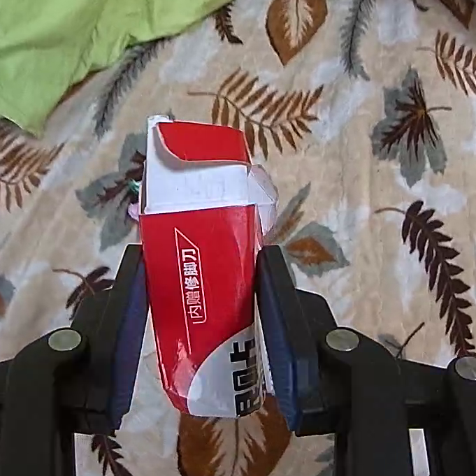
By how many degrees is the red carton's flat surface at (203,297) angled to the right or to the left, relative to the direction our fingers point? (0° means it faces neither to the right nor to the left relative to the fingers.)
2° to the left
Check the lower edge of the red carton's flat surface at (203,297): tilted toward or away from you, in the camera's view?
Away from me
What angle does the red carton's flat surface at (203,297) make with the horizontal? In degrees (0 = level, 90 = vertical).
30°
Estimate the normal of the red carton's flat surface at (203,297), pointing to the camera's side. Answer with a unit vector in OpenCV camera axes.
[0.06, 0.12, -0.99]
